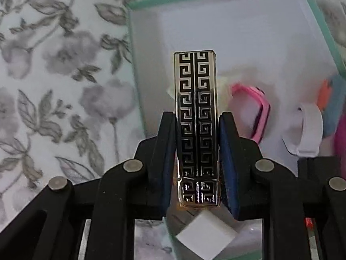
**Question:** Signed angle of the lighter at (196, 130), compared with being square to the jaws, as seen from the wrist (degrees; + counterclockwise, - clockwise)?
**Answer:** 3

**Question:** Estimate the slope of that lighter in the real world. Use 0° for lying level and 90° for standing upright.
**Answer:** 9°

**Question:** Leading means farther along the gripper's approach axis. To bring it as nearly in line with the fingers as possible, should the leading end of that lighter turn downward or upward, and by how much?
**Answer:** turn it down by 61°

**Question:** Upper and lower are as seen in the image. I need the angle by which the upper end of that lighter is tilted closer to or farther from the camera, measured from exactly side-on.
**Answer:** closer by 4°

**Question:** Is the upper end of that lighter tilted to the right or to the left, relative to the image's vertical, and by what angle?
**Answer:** left by 3°

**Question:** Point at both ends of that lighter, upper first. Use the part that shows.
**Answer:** (192, 50) and (200, 210)

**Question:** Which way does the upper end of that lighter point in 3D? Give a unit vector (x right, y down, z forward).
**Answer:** (-0.04, -1.00, -0.05)

